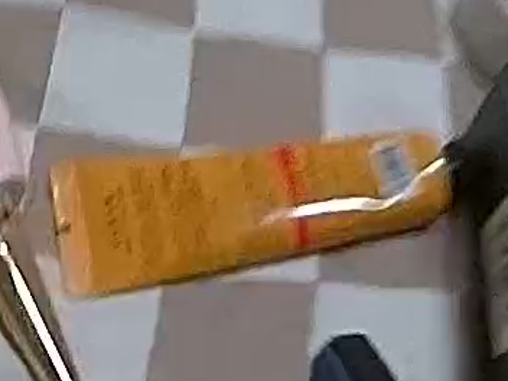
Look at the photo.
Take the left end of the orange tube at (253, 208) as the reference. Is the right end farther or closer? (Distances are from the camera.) farther
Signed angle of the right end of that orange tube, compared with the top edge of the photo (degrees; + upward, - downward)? 11
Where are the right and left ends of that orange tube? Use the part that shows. (447, 167) and (58, 244)
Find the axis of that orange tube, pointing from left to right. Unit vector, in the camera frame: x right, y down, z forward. [0.97, -0.18, 0.17]
